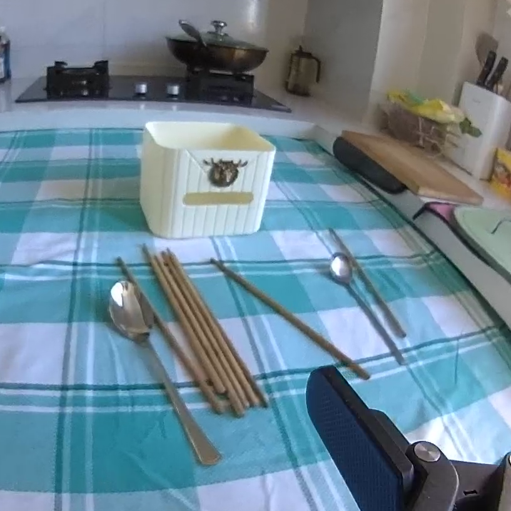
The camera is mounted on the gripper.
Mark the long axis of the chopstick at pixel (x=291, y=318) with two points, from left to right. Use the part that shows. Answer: (x=211, y=259) and (x=369, y=378)
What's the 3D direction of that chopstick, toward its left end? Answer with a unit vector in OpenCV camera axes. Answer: [-0.74, -0.49, 0.46]
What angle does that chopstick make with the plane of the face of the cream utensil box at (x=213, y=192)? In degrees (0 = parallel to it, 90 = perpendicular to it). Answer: 65°.
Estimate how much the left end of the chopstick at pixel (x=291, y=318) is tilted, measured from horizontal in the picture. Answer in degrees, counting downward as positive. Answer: -37
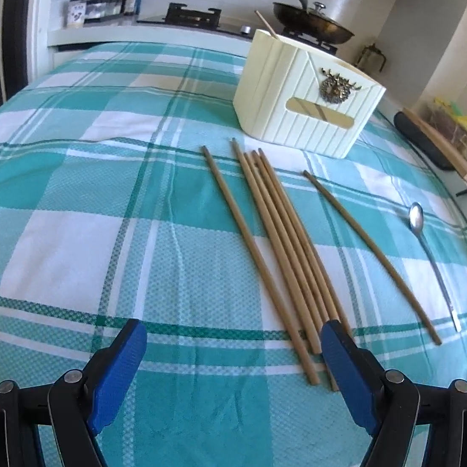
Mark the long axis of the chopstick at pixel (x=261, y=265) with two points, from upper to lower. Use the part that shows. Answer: (x=203, y=146) and (x=316, y=385)
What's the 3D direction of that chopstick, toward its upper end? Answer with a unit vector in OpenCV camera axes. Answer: [-0.35, -0.77, 0.53]
